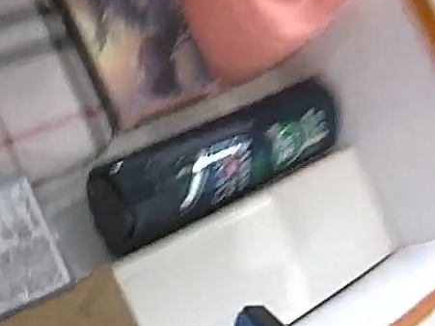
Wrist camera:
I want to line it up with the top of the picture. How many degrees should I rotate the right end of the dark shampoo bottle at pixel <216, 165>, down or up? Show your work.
Ends: right <337, 103>; left <93, 224>
Result: Turn it down by 26 degrees.

